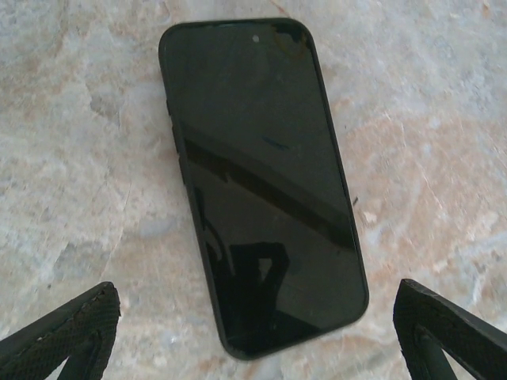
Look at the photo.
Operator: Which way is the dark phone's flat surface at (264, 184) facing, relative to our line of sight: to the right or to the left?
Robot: right
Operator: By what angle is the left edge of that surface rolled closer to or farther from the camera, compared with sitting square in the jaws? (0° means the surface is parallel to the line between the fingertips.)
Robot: closer by 18 deg
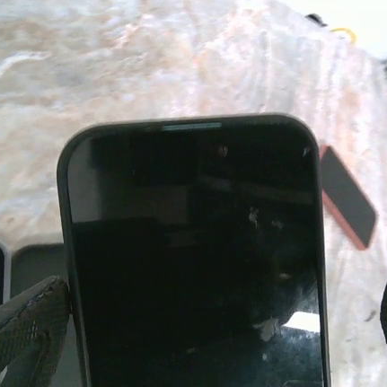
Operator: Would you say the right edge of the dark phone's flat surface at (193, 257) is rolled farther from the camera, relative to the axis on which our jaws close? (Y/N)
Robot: Y
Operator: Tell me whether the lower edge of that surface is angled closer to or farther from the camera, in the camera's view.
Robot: farther
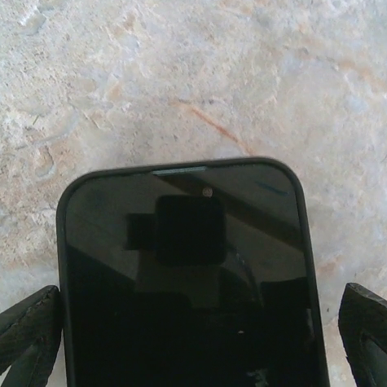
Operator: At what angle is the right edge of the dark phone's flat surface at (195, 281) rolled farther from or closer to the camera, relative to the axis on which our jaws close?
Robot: farther by 5 deg
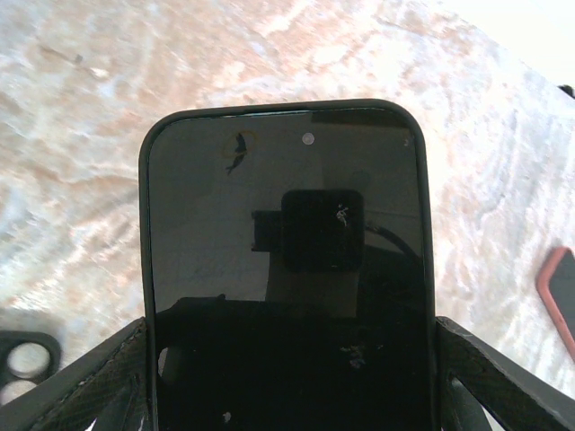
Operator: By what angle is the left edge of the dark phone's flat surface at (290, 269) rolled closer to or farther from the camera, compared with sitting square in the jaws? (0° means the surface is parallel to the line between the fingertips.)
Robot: 0 deg
